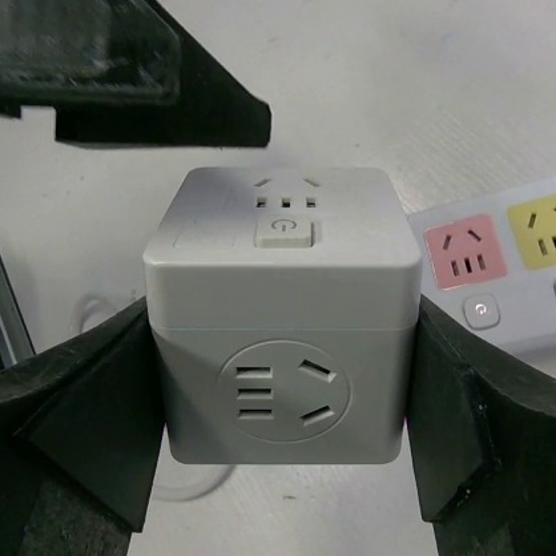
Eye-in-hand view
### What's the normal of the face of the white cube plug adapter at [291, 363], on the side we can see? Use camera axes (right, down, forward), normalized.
(-0.05, 0.48, -0.88)

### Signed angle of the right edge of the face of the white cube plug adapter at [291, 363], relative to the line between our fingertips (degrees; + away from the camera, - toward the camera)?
0

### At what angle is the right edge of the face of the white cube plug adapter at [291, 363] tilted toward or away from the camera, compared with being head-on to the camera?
2 degrees toward the camera

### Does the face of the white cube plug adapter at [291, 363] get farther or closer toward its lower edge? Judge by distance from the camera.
farther

